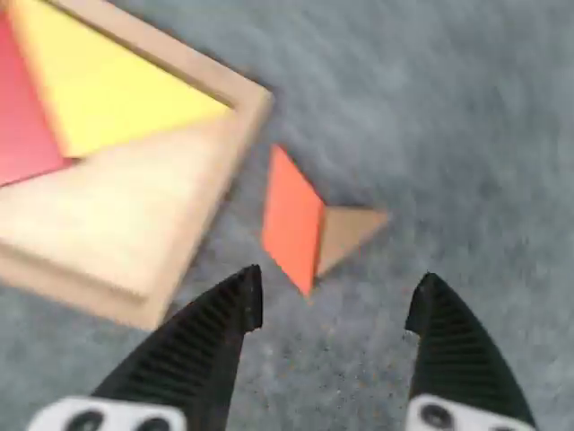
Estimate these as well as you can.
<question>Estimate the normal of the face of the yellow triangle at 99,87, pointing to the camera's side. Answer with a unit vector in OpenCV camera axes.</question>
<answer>x=0.15, y=0.17, z=-0.97</answer>
